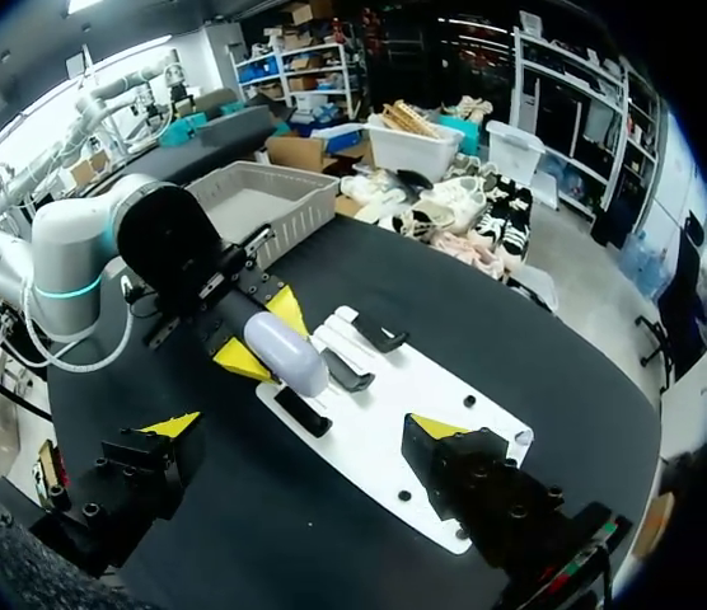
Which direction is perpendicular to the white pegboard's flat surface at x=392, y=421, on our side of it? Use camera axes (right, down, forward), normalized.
[-0.03, -0.63, -0.78]
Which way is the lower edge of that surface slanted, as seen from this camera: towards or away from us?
Towards
